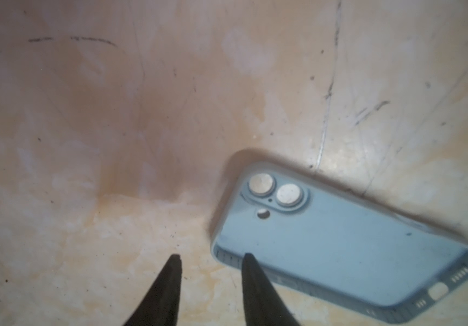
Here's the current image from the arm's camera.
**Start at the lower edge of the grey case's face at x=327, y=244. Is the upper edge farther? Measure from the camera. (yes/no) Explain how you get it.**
Normal (right, down, forward): x=0.00, y=0.41, z=-0.91
Result: no

